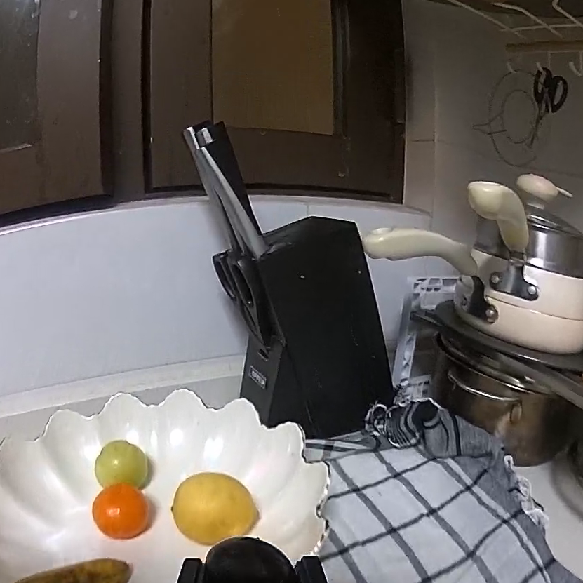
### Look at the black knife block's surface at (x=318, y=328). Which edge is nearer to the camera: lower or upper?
the upper edge

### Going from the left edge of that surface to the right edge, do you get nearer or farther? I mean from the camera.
farther

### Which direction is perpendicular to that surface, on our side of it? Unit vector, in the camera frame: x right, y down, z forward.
[0.42, 0.19, -0.89]

